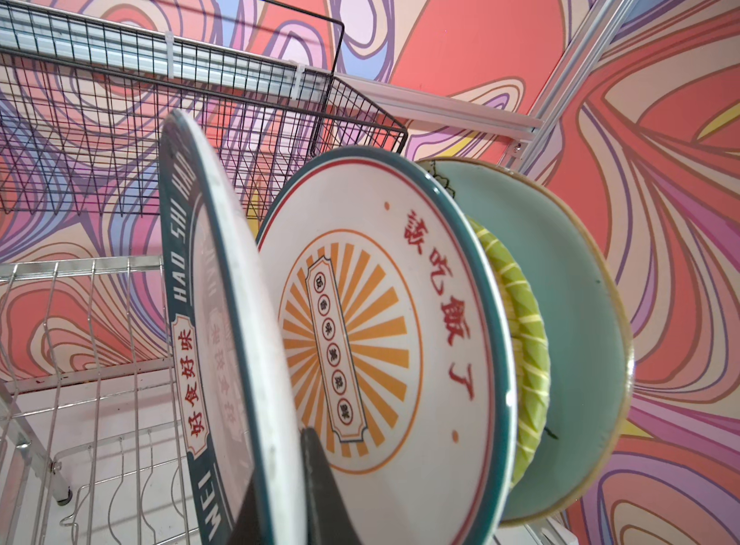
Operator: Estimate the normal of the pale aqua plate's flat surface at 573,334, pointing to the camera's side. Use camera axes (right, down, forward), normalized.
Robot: x=-0.75, y=-0.06, z=-0.66
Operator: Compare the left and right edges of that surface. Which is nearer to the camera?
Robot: right
